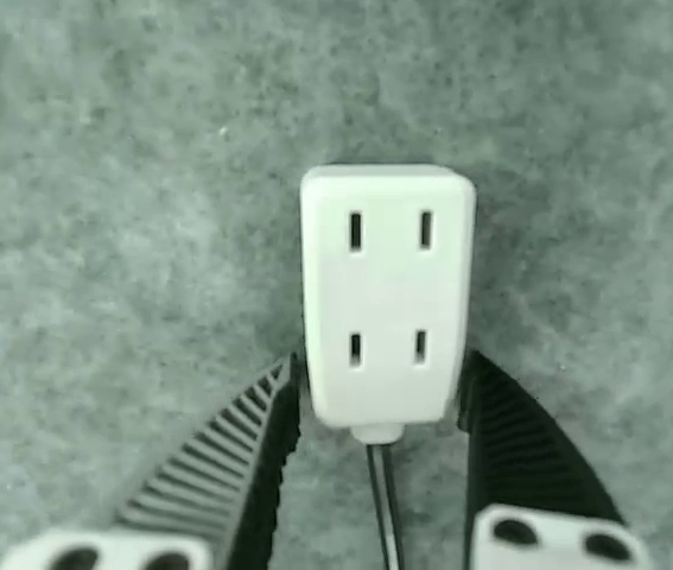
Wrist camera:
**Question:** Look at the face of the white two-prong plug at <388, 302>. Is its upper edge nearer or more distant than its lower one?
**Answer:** nearer

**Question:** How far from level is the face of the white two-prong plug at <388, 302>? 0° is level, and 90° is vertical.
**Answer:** 1°

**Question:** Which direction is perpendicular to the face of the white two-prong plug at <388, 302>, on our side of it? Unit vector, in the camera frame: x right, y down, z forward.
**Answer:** [0.02, 0.30, -0.95]

